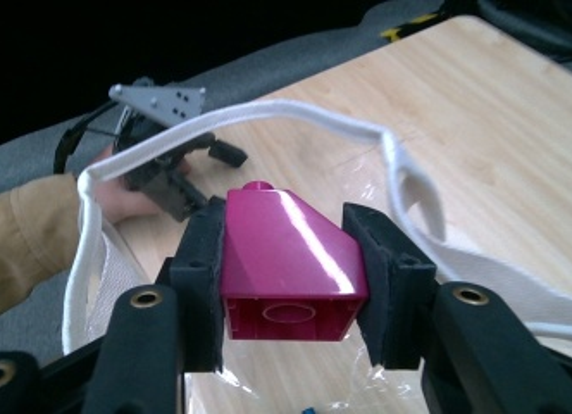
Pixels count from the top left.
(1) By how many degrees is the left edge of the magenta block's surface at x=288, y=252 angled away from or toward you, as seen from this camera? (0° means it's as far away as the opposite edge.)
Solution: toward me by 2 degrees
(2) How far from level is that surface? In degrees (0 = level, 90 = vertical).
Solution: 11 degrees
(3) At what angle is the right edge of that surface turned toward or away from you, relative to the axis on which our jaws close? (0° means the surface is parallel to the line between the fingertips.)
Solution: toward me by 3 degrees
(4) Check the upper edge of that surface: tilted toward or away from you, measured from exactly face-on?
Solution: away from me
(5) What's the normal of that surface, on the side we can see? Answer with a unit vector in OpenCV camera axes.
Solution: (0.03, -0.67, -0.74)
